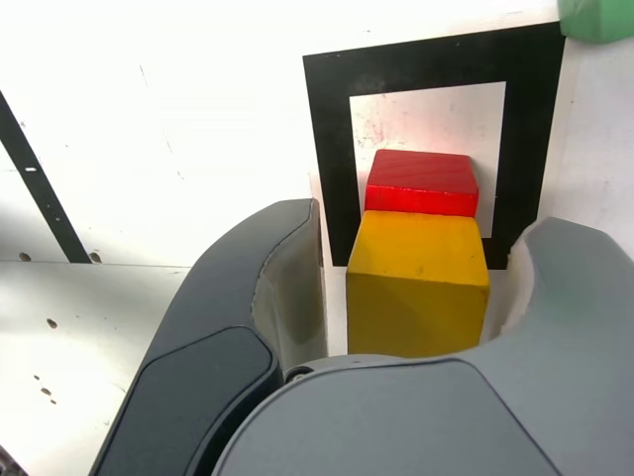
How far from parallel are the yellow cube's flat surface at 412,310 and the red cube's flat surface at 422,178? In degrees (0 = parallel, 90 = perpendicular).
85 deg
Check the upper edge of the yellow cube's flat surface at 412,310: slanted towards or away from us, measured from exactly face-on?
towards us
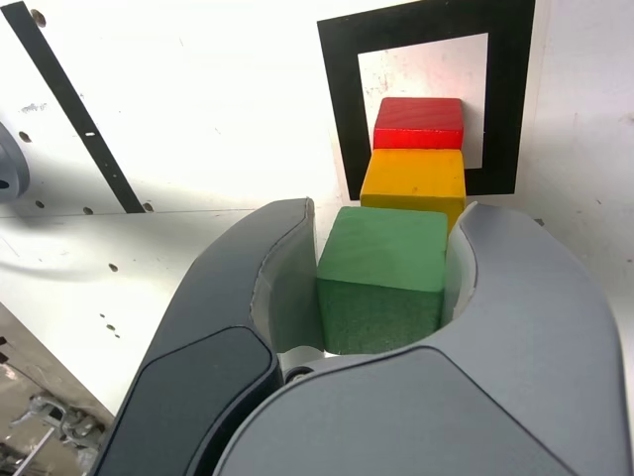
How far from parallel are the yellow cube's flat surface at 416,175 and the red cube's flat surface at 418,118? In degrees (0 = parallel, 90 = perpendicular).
2 deg
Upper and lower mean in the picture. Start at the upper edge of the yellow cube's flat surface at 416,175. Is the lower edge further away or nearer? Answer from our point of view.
nearer
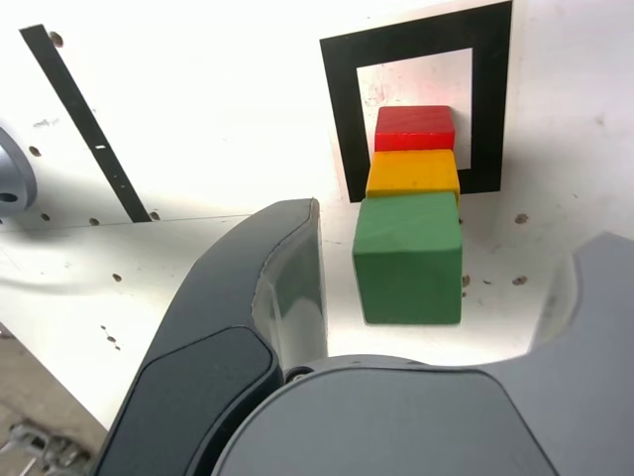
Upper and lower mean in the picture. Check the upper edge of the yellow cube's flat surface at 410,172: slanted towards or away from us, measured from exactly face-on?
away from us
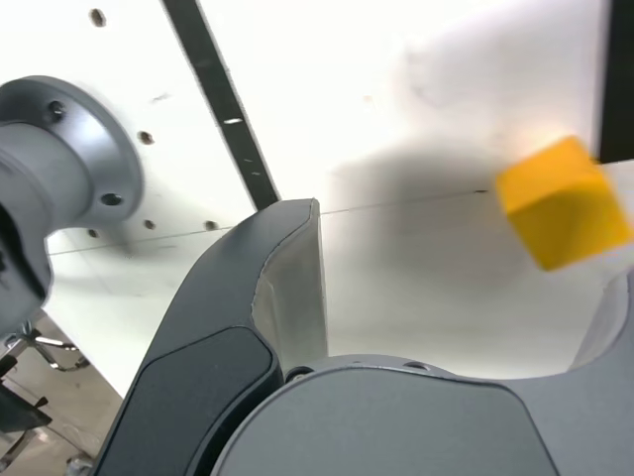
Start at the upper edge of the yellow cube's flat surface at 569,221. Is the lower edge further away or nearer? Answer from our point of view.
further away
